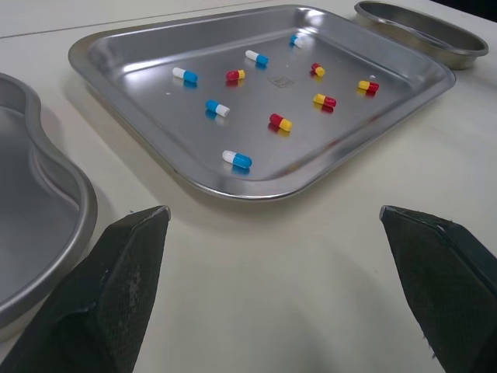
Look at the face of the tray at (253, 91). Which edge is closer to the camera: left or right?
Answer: the left edge
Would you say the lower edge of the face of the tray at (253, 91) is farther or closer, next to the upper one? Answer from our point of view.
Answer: closer
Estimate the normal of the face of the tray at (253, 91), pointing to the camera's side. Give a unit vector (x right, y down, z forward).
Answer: (0.14, -0.68, -0.72)
